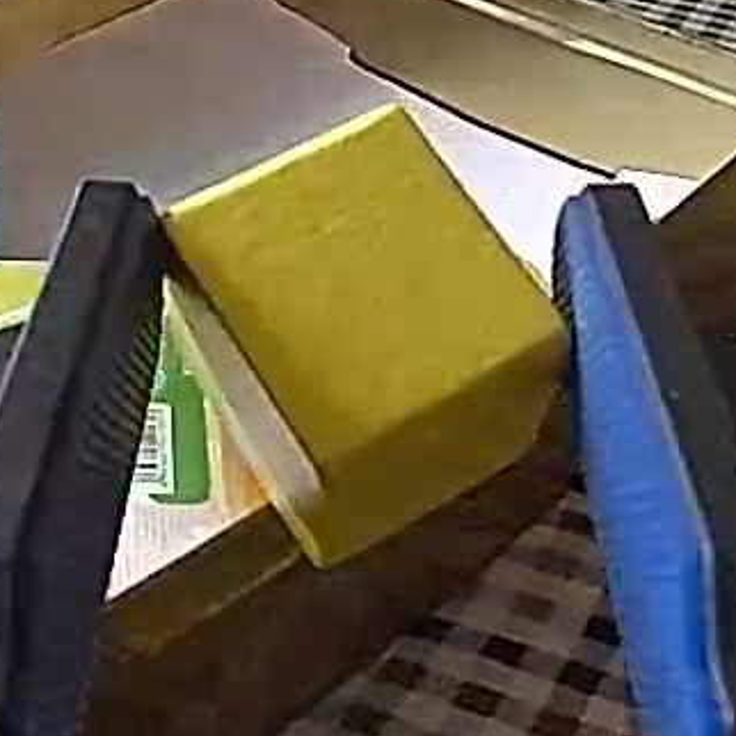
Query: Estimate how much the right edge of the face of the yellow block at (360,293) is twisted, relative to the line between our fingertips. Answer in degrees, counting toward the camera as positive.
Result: -2
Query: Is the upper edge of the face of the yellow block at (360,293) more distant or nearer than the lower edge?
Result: more distant
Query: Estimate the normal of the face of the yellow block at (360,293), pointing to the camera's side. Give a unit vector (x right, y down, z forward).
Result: (0.04, -0.32, -0.95)
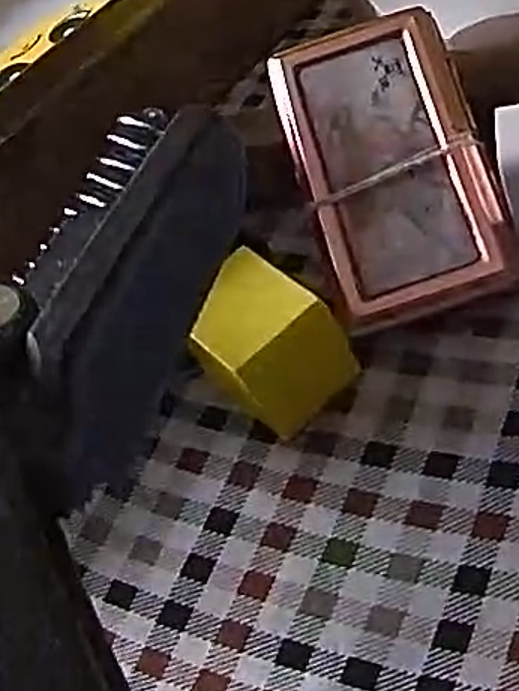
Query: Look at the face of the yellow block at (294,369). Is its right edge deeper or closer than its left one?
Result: deeper
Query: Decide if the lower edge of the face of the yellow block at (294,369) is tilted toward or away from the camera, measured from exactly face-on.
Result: away
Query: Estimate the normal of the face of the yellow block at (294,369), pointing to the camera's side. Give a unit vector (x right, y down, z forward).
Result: (0.48, 0.47, -0.74)
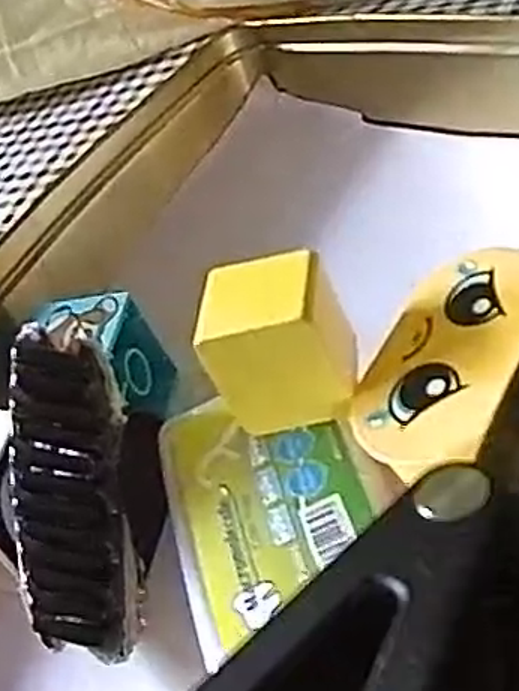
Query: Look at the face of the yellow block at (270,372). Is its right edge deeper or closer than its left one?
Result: closer
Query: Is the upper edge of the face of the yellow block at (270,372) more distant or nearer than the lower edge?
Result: nearer
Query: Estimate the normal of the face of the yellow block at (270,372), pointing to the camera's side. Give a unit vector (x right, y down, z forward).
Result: (-0.19, 0.60, -0.78)
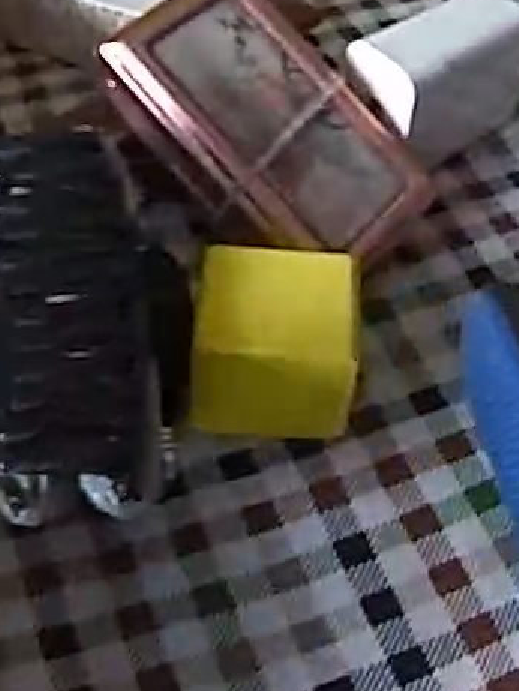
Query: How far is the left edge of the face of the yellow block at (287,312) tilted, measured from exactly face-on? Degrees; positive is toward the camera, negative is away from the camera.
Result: 5
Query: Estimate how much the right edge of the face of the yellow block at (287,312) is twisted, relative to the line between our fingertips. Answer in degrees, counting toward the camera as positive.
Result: -1
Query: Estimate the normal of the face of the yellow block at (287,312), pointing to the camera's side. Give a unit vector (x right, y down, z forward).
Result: (0.04, -0.54, -0.84)
